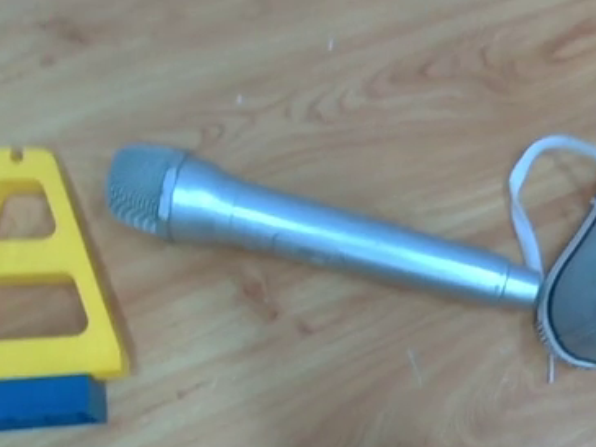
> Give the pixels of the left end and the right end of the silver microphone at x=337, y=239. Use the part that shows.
x=108, y=176 and x=537, y=294
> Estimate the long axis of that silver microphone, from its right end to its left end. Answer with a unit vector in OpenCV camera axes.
x=-0.97, y=-0.24, z=0.02
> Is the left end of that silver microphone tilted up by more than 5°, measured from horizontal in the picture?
yes
